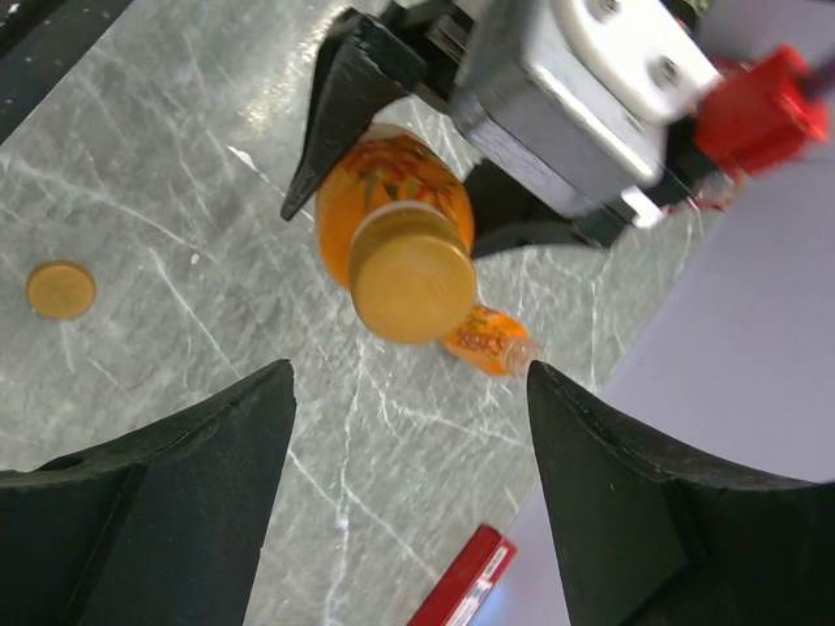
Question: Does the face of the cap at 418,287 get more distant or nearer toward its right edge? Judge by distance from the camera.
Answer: more distant

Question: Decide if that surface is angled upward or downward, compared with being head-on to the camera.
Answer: down

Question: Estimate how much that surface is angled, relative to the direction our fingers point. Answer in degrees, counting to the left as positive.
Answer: -11

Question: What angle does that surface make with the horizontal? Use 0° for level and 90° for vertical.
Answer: 24 deg

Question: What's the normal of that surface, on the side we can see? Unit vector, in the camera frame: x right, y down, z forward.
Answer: (0.15, 0.43, -0.89)

